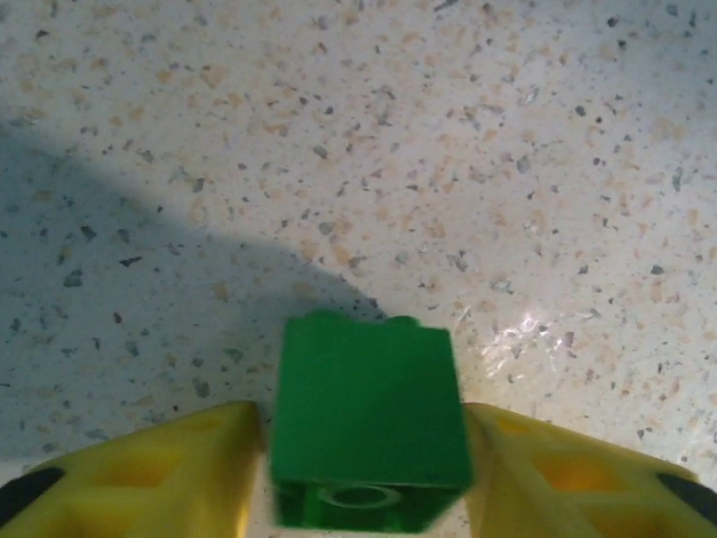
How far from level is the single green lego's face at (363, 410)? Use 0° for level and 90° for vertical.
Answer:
29 deg
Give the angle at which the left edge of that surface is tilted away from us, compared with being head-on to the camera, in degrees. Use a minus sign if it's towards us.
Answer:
-7
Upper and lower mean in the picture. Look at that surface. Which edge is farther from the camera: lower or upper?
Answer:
the upper edge
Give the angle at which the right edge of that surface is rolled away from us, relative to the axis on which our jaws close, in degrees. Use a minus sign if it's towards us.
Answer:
7
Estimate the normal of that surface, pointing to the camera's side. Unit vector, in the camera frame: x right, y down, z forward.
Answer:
(0.11, -0.44, -0.89)
